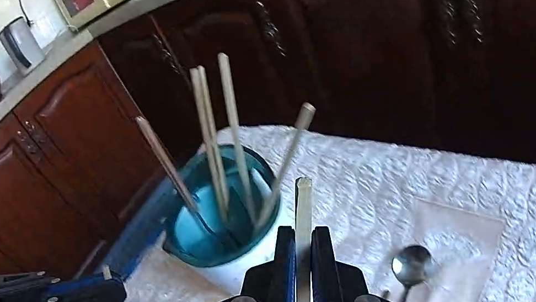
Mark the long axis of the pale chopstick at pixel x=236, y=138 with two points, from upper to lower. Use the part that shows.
x=222, y=52 and x=253, y=223
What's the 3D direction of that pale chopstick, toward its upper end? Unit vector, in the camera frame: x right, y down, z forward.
x=-0.15, y=-0.93, z=-0.34
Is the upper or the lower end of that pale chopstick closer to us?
The upper end
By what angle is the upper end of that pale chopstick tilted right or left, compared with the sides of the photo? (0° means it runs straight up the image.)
Left by 10 degrees
